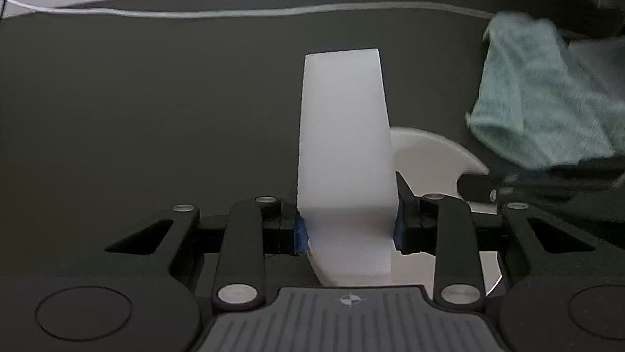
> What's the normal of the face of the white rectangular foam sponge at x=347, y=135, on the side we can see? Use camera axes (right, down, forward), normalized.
(-0.15, -0.38, -0.91)
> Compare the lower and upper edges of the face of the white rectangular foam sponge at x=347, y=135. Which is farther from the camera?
Upper
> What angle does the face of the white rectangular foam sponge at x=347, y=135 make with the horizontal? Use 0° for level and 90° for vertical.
17°
